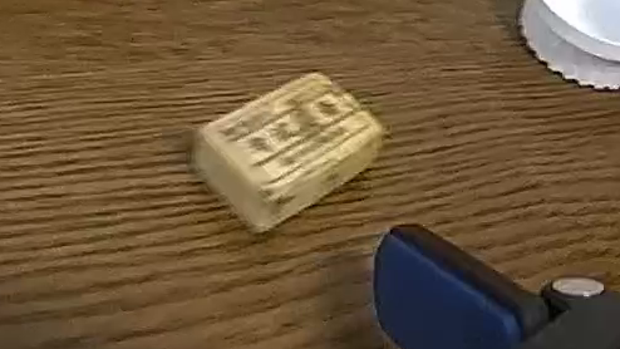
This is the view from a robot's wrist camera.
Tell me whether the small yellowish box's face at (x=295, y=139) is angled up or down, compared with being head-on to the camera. Up
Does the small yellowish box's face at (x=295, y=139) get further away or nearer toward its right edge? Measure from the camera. Further away
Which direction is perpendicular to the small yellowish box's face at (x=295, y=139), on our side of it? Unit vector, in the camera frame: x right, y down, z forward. (0.16, -0.63, -0.76)
